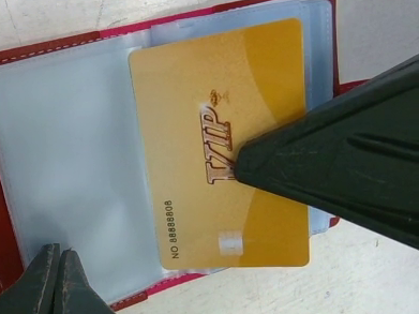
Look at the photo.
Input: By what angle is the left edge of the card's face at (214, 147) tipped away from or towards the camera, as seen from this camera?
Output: 1° towards
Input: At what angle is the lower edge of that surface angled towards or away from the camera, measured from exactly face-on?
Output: 12° away
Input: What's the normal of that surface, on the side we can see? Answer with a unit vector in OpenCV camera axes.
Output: (0.00, 0.22, -0.98)
